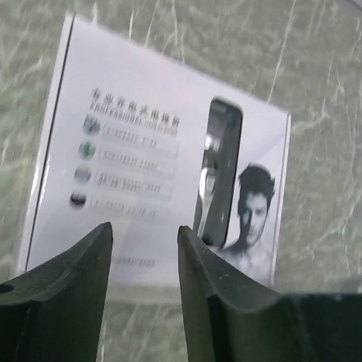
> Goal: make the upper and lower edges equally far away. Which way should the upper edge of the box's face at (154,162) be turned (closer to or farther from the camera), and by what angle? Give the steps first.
Normal (right, down, forward): [0.56, -0.04, -0.83]
Result: turn it 6 degrees closer to the camera
